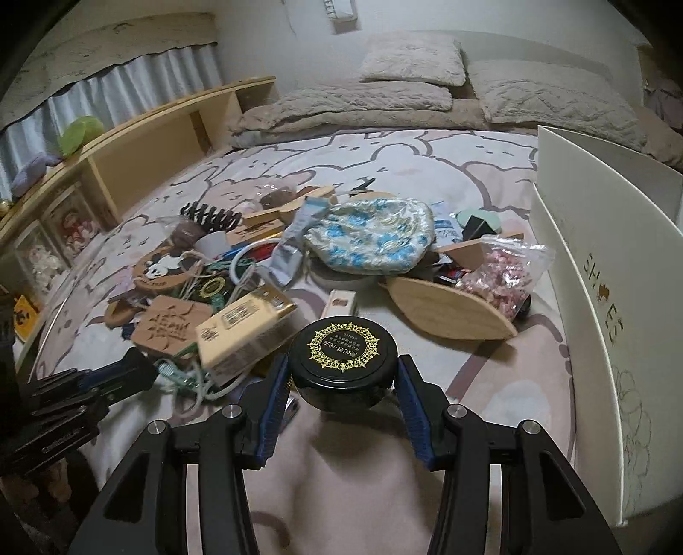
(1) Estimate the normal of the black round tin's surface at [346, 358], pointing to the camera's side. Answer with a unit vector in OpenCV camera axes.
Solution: x=-0.04, y=-0.85, z=-0.53
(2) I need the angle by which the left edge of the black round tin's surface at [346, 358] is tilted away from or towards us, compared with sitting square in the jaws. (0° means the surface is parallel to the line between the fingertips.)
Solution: 2 degrees away
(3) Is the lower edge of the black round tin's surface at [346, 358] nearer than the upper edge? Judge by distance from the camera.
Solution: Yes
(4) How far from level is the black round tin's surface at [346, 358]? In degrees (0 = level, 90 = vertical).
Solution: 13 degrees
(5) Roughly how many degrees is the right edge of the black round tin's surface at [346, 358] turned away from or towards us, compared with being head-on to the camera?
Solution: 2 degrees towards
